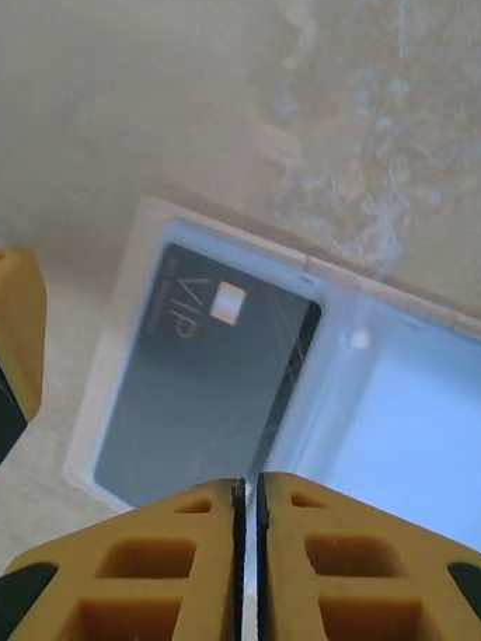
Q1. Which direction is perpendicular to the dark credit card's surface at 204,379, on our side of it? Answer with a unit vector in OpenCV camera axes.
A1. (-0.48, 0.04, -0.88)

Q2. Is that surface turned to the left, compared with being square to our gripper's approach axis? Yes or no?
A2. Yes.

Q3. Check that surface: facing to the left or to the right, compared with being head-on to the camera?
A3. Left.

